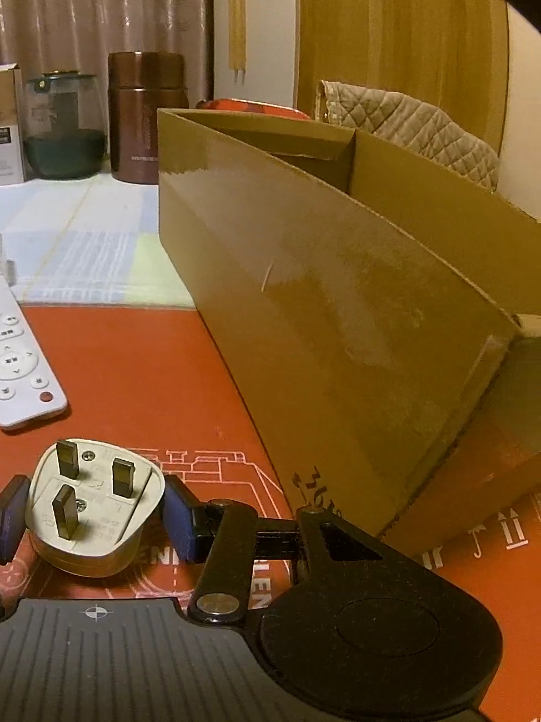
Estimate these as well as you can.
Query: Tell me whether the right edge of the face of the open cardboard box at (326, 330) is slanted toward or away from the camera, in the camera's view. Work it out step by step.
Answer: Normal (right, down, forward): x=-0.90, y=0.13, z=-0.42
Result: Toward the camera.
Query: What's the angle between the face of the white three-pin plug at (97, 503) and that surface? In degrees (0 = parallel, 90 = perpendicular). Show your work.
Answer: Normal (right, down, forward): x=0.24, y=-0.78, z=-0.58
Other normal: x=-0.90, y=0.13, z=-0.42
Result: 86°.
